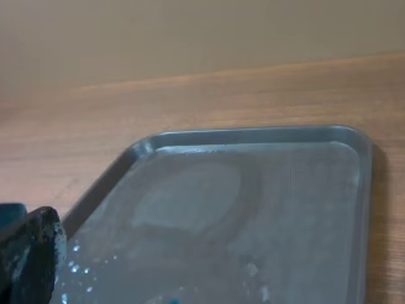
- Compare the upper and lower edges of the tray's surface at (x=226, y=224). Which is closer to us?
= lower
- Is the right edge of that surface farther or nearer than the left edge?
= nearer
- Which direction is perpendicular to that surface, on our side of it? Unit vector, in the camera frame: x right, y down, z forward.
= x=-0.30, y=-0.80, z=-0.53
